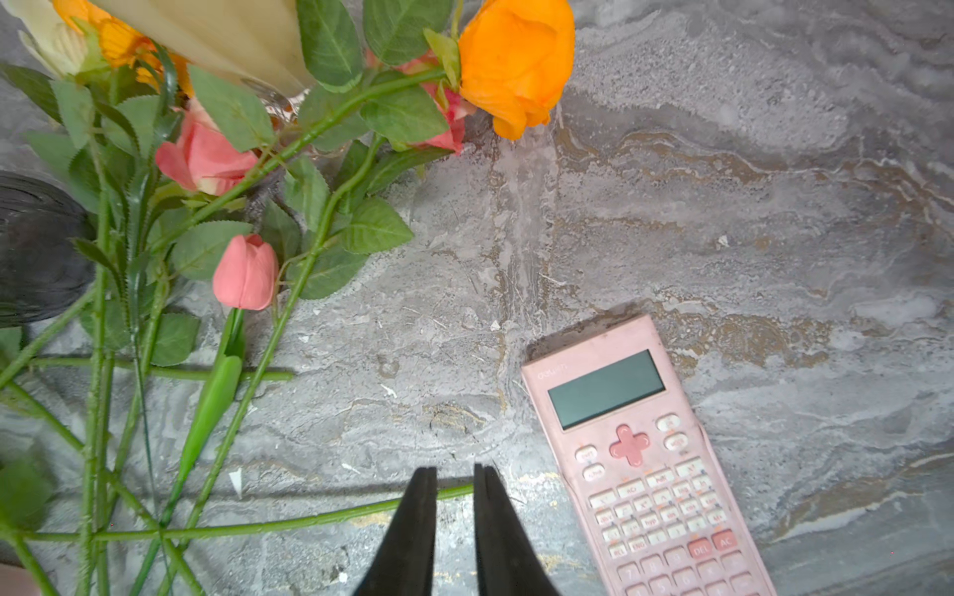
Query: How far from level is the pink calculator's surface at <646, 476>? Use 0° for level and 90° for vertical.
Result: 1°
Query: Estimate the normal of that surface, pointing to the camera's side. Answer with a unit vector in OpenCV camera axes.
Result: x=-0.09, y=-0.05, z=-0.99
